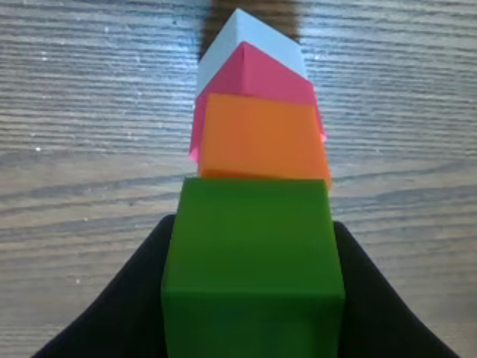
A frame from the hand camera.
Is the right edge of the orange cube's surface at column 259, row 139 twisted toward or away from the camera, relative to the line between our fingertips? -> Away
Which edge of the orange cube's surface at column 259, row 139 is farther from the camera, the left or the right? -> Right
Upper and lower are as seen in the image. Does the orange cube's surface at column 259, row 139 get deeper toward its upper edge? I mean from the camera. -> Yes
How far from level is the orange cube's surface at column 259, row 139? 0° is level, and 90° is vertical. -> 87°
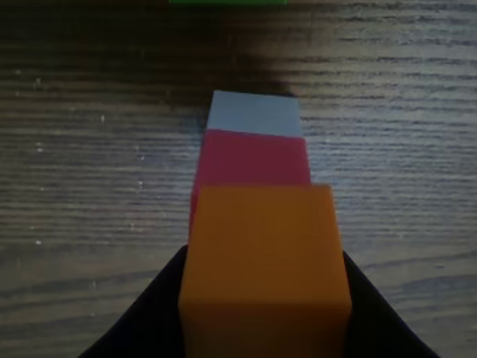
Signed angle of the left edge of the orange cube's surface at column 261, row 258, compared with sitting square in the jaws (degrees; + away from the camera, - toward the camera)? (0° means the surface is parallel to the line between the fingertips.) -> -2
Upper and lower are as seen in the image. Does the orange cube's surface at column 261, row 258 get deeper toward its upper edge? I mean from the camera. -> Yes
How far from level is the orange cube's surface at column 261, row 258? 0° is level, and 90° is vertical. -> 78°
